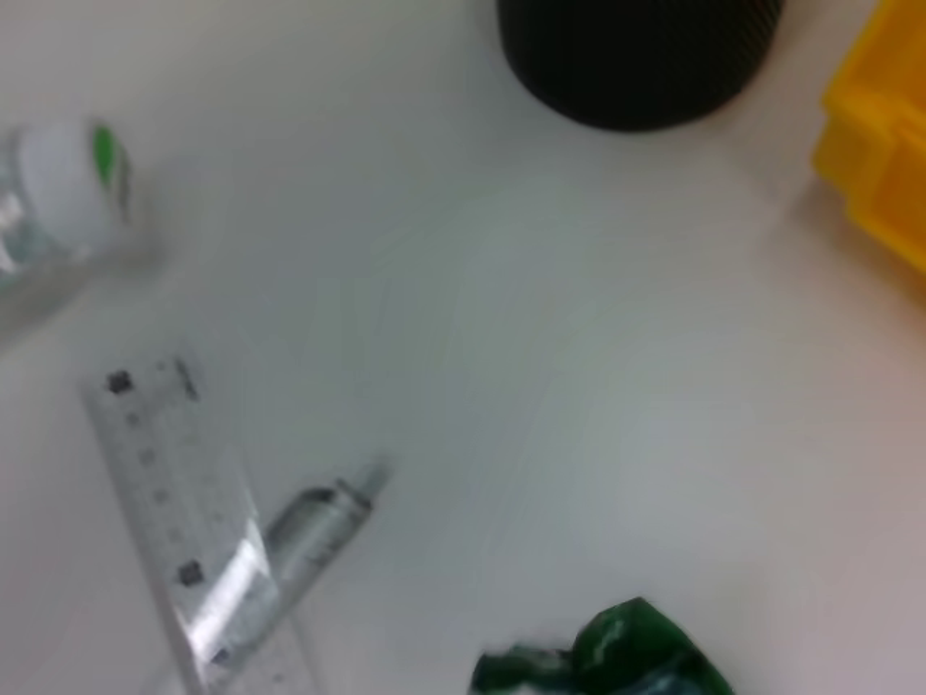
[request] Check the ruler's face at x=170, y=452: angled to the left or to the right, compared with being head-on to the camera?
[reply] Left
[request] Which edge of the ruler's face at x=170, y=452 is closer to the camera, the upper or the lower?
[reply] Lower
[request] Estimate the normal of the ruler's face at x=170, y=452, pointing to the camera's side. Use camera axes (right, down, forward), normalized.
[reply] x=-0.11, y=-0.31, z=-0.94
